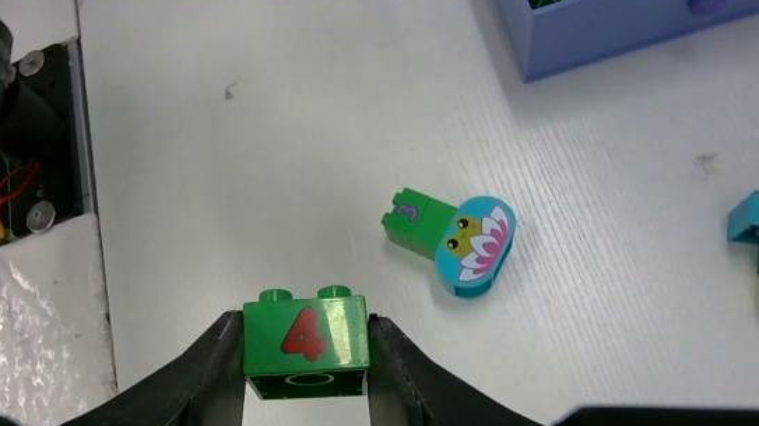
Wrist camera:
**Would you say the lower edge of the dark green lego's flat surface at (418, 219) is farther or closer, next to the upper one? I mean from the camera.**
closer

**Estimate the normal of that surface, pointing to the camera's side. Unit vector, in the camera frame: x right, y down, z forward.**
(-0.17, -0.35, -0.92)

